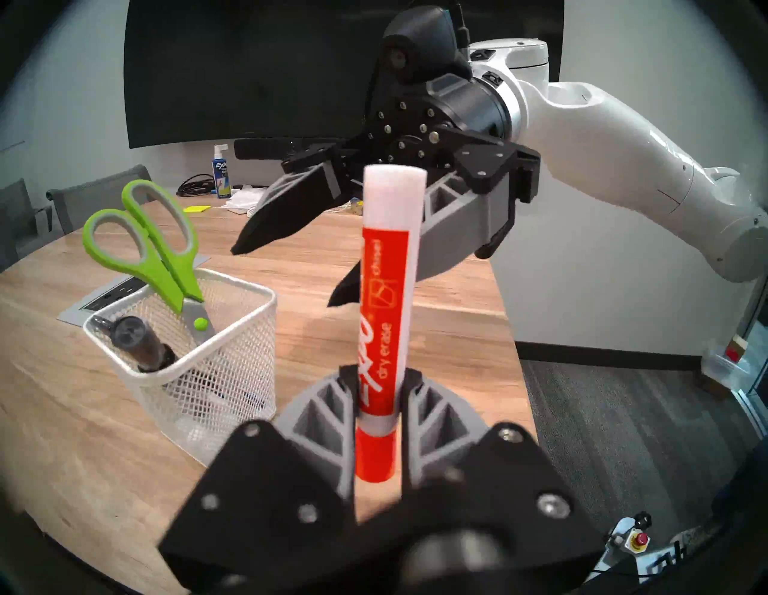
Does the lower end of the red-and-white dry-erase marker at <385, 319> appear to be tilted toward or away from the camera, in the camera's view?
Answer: away from the camera
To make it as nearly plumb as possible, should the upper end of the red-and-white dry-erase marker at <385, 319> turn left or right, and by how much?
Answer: 0 deg
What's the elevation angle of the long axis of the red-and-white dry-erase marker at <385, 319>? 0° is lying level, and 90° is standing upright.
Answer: 81 deg
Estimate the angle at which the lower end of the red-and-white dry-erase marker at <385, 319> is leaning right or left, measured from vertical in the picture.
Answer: 4 deg left
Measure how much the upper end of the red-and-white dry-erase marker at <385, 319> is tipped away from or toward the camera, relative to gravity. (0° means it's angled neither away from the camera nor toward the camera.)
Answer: 9 deg away from the camera
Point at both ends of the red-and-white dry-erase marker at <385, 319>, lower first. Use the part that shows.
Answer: <374, 482> and <395, 165>
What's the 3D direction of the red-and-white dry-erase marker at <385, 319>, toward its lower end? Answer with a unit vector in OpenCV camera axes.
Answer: x=-0.06, y=0.94, z=0.34
